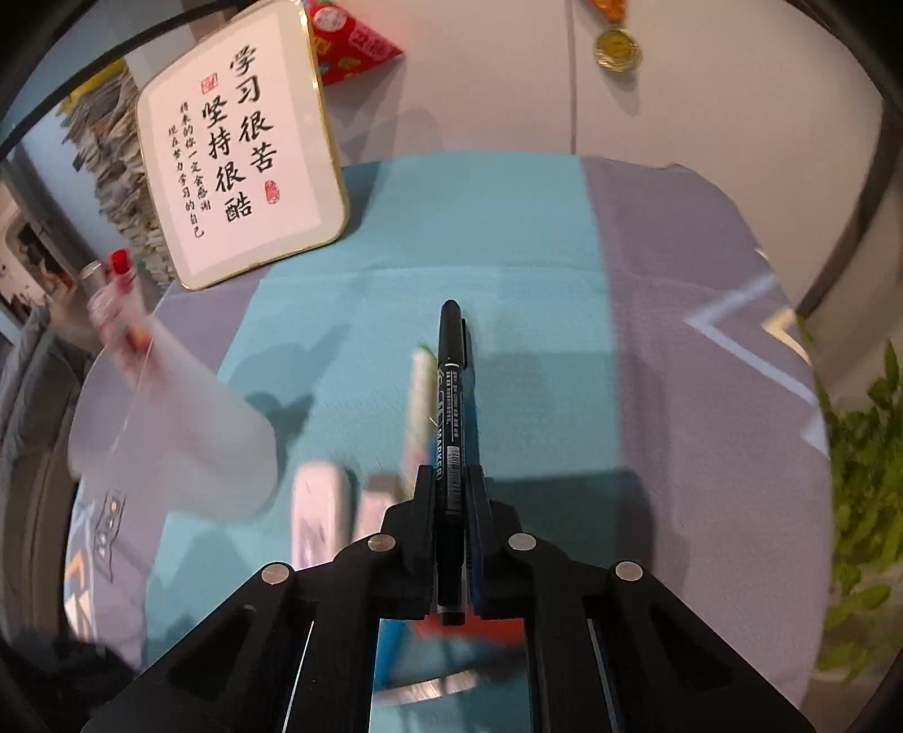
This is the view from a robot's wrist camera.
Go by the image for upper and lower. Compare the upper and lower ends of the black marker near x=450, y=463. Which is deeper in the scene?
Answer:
upper
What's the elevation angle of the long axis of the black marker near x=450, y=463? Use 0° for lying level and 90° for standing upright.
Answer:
6°
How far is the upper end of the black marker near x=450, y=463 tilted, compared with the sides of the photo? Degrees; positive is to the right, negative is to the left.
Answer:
0
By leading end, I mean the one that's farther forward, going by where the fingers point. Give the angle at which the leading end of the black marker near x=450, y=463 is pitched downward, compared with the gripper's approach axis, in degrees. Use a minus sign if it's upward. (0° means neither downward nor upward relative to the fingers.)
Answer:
-40
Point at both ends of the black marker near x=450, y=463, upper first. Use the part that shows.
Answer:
x=450, y=300 and x=449, y=625
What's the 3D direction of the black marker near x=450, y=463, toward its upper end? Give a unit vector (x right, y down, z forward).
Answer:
(0.00, -0.79, 0.62)
